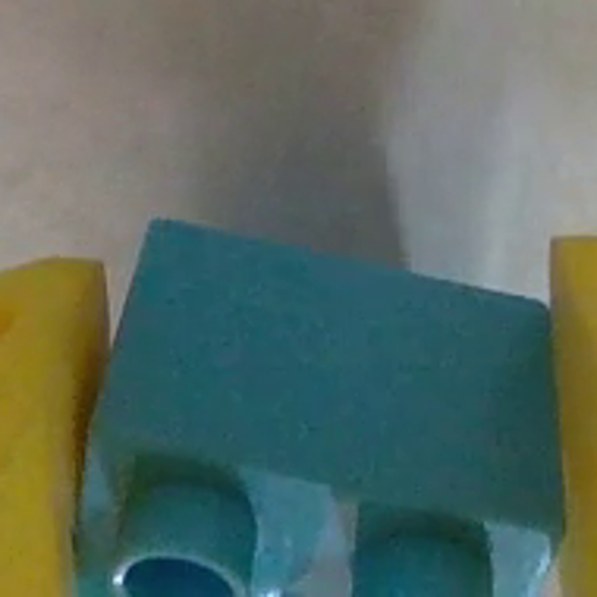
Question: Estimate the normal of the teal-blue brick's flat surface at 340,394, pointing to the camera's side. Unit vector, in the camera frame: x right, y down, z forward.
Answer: [0.14, -0.46, -0.88]

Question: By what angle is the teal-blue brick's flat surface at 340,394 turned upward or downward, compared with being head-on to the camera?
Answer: 24 deg up.

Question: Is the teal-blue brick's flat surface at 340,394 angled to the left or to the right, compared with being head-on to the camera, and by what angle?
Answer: 10 deg right.

